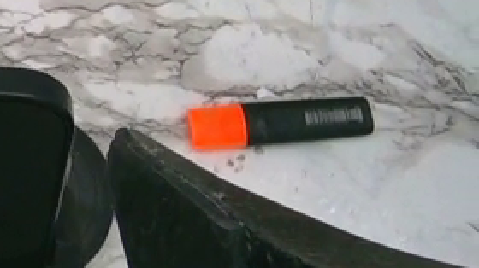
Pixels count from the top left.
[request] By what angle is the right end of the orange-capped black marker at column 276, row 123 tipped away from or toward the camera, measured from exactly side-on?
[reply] 16° away
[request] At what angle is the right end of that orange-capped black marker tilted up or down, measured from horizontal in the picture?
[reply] 5° up
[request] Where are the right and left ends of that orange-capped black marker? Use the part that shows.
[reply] column 372, row 116 and column 189, row 131
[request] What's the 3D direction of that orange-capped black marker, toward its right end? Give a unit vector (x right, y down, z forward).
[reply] x=0.97, y=-0.10, z=0.22
